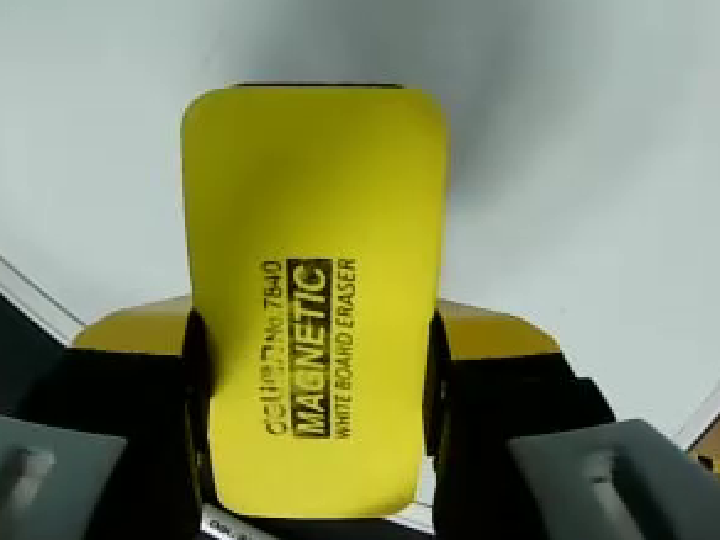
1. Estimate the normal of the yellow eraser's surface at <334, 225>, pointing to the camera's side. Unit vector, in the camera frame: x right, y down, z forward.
(0.04, 0.35, -0.94)
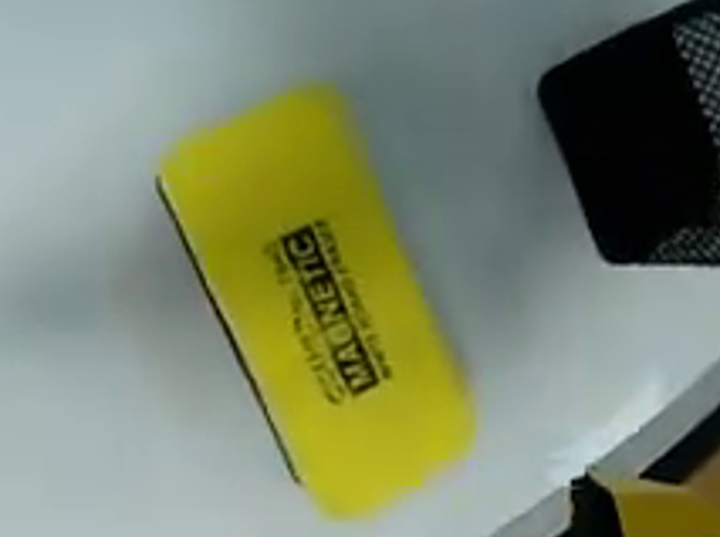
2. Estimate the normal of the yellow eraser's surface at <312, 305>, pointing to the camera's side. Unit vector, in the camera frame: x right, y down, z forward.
(0.35, 0.00, -0.94)
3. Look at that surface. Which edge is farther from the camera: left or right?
right
